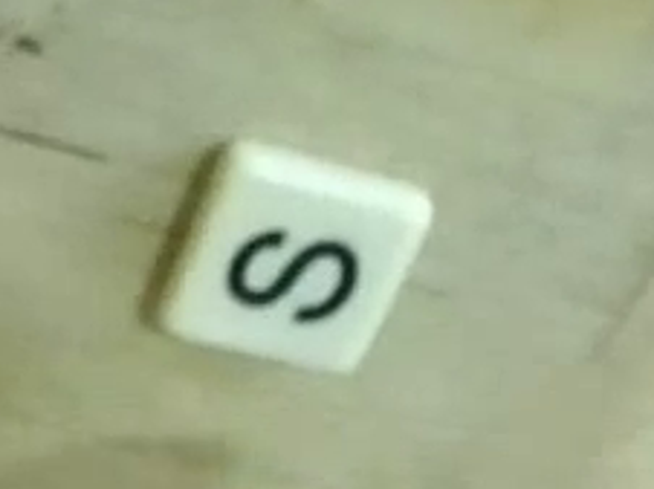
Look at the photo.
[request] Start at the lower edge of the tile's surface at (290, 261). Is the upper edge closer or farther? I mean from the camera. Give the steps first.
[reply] Normal (right, down, forward): (0.18, 0.54, -0.83)
Result: closer
